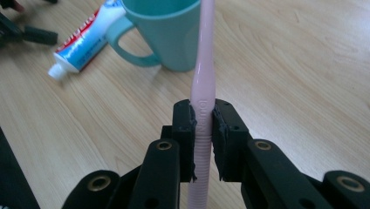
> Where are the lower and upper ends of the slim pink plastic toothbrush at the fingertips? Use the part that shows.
x=201, y=208 and x=206, y=0
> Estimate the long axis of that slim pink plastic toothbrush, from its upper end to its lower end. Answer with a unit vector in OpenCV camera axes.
[0.00, 0.97, 0.24]
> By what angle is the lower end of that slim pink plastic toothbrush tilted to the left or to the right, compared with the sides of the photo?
2 degrees to the left.
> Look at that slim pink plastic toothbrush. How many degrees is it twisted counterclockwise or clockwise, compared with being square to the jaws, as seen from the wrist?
0 degrees.
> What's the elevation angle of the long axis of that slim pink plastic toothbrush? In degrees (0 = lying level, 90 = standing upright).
34 degrees.
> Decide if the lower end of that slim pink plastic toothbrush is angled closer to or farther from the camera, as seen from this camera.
Farther from the camera.
